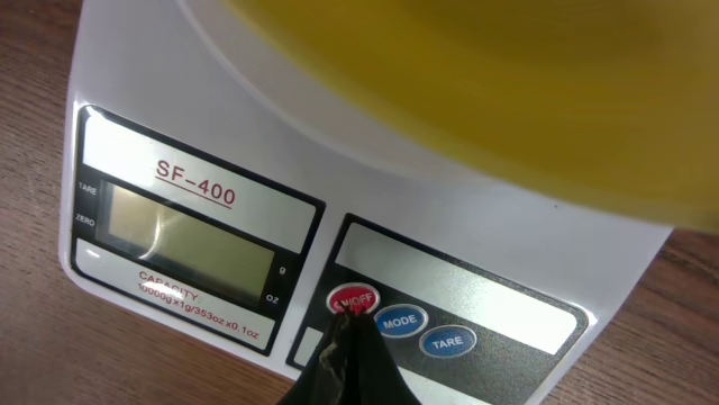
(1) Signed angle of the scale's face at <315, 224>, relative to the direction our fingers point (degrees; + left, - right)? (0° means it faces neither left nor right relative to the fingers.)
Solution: 8
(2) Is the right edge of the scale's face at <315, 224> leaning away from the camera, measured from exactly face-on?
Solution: No.
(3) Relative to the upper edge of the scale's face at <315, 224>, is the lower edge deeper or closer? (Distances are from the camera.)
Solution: Deeper.
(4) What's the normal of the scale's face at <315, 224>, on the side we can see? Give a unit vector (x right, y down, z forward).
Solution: [-0.14, 0.33, -0.93]
